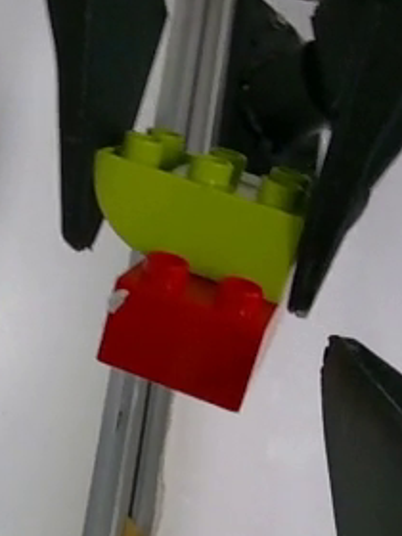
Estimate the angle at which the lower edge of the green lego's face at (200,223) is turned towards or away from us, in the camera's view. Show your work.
Normal (right, down, forward): x=-0.25, y=0.27, z=-0.93
Result: Away from us by 13°.
